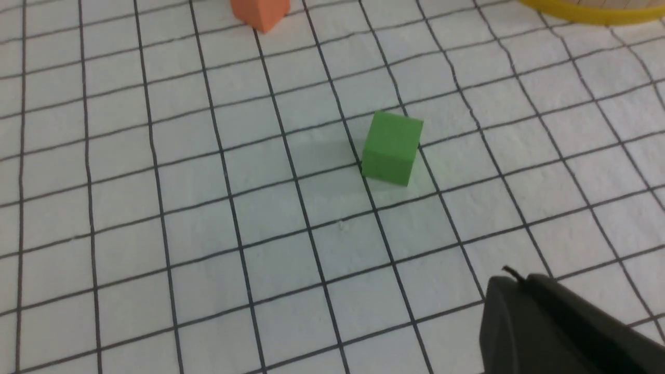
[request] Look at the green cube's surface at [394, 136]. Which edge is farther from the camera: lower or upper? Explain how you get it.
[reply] Normal (right, down, forward): [-0.08, -0.41, -0.91]
Result: Upper
